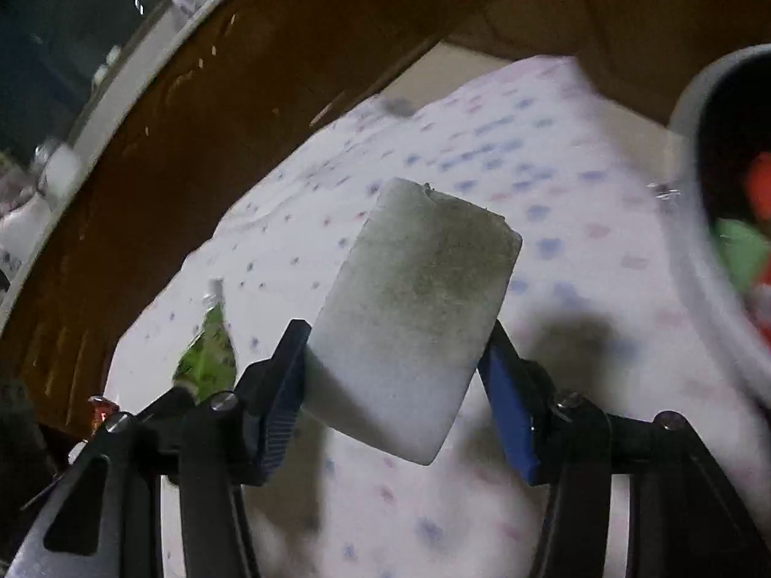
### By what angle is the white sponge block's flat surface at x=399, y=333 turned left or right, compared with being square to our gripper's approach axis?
left by 8 deg

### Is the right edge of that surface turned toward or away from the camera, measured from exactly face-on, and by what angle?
toward the camera by 6 deg

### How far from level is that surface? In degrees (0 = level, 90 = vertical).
34 deg

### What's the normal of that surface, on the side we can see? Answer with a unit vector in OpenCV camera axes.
(-0.14, -0.16, -0.98)

